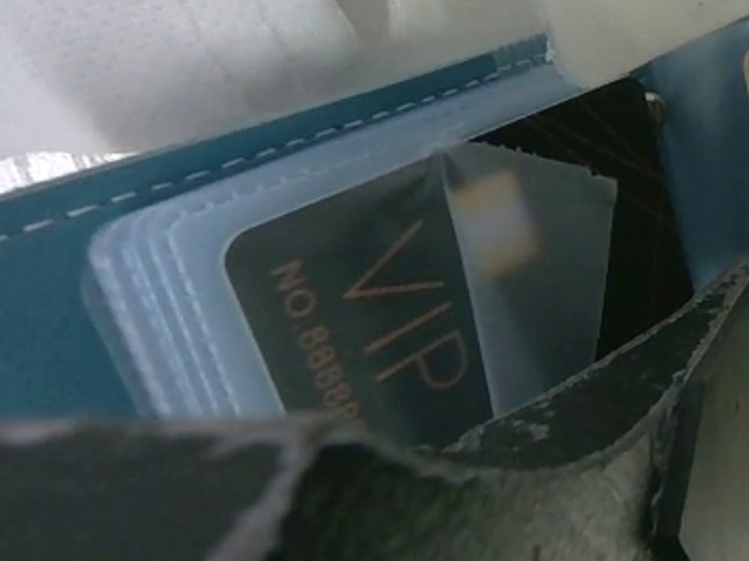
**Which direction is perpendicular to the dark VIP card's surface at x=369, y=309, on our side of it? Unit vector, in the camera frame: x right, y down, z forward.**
[0.09, 0.22, -0.97]

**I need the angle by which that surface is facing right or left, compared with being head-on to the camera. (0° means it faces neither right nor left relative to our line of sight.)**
6° right

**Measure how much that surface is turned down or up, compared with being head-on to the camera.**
15° down

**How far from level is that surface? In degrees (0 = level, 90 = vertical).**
9°

